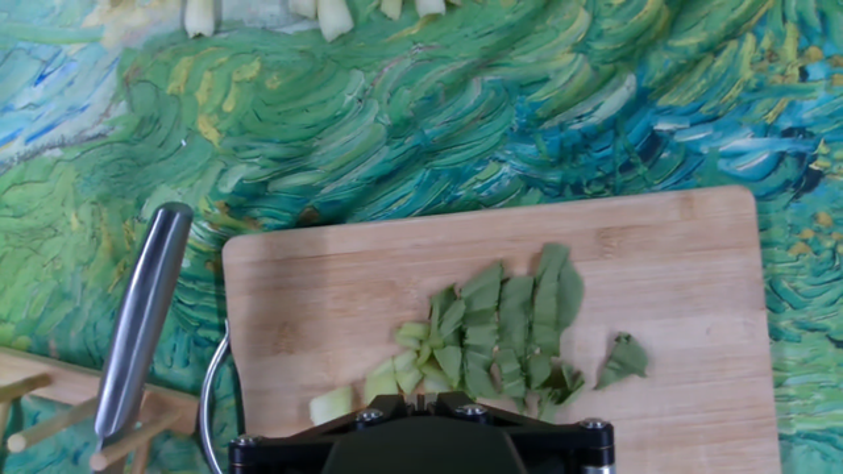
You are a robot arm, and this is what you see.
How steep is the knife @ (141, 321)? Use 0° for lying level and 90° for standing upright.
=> 1°
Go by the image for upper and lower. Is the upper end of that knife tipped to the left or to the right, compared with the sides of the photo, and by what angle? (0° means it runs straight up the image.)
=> 16° to the right
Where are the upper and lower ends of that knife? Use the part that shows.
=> (175, 202) and (103, 451)
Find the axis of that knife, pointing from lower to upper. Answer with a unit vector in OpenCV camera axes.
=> x=0.26, y=-0.96, z=0.05
